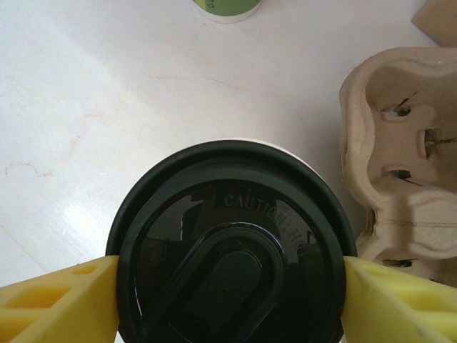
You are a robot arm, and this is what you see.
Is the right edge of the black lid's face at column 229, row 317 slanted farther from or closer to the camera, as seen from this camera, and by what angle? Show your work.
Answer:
Normal (right, down, forward): [0.02, -0.08, -1.00]
Result: farther by 2°
